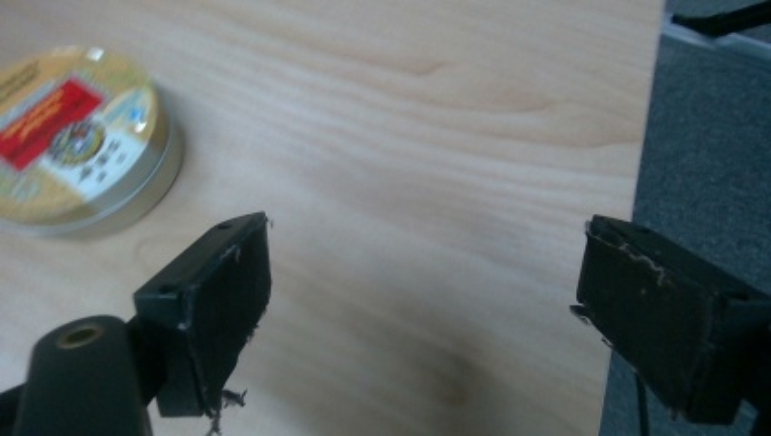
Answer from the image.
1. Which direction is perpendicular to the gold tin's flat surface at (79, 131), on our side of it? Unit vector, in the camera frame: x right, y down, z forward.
(0.04, -0.38, -0.92)
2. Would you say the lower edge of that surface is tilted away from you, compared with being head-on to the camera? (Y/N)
N
